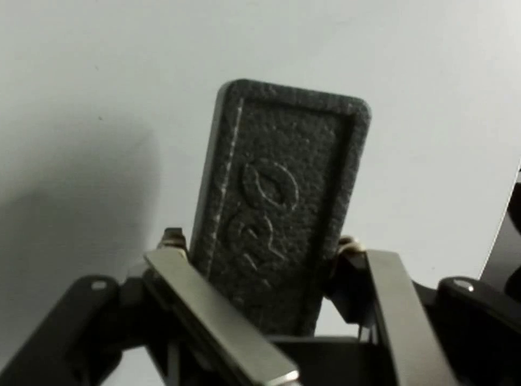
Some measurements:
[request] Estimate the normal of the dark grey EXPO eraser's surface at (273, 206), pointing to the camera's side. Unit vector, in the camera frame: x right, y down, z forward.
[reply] (0.23, 0.16, -0.96)
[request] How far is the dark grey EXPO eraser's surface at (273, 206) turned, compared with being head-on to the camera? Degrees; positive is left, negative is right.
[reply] -15
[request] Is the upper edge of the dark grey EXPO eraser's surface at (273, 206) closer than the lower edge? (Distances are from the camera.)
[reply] Yes
